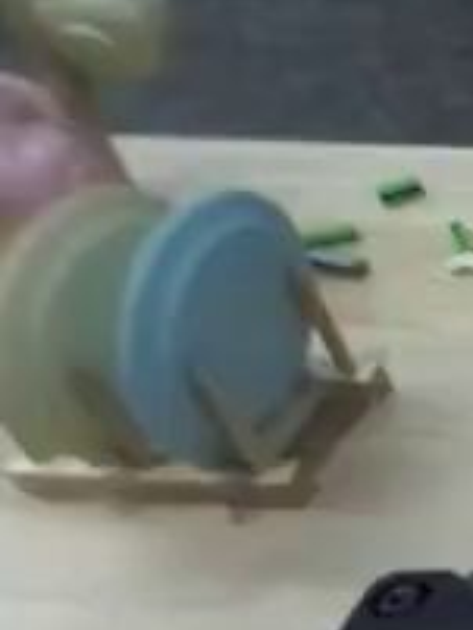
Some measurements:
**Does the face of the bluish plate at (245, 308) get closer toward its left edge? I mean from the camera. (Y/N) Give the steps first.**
Normal (right, down, forward): (0.82, 0.11, -0.56)
Result: Y

